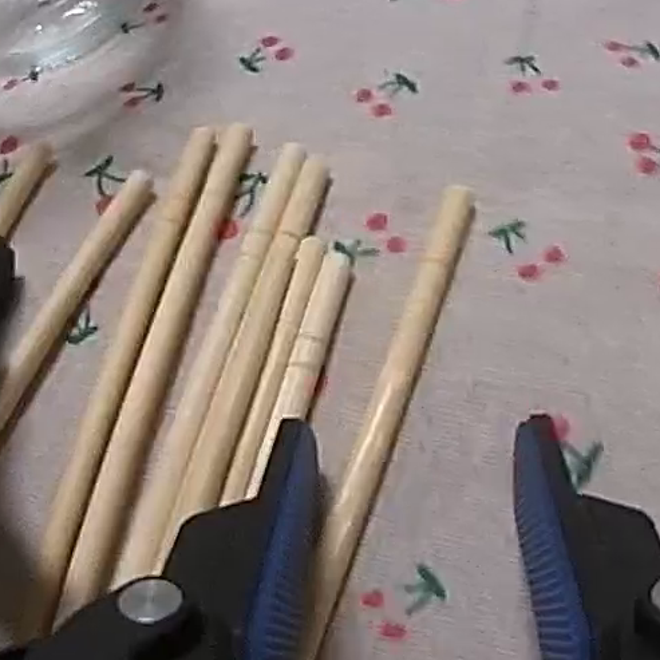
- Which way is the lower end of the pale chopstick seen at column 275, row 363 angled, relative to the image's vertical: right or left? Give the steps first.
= Ends: lower column 236, row 490; upper column 317, row 236
Result: Left.
